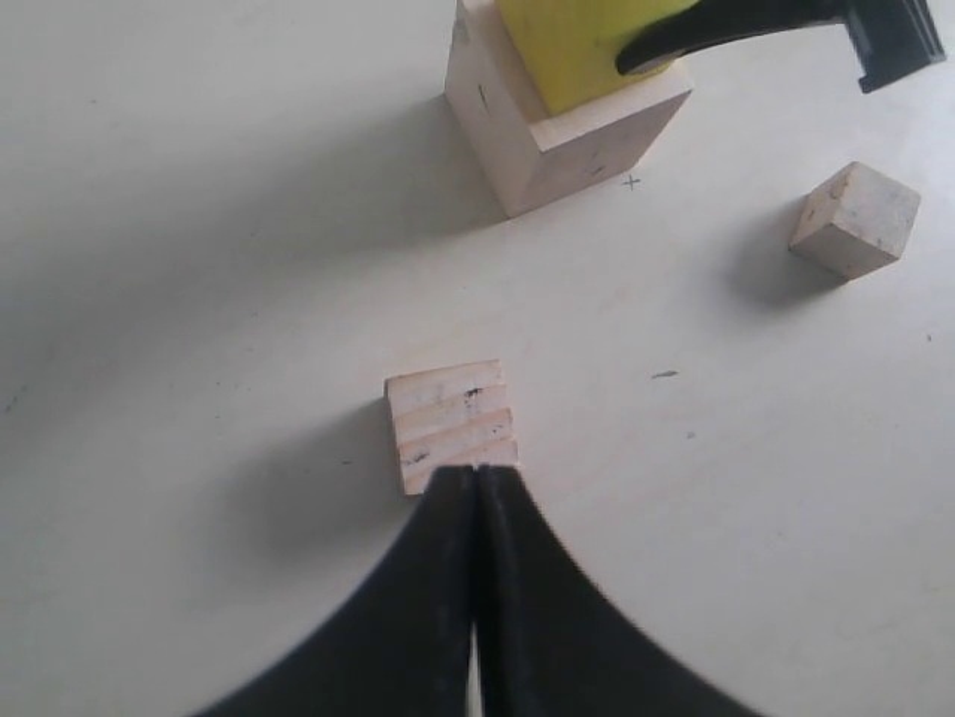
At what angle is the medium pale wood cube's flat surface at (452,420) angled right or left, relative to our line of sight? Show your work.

Normal (right, down, forward): x=0.14, y=-0.19, z=-0.97
Result: right by 6 degrees

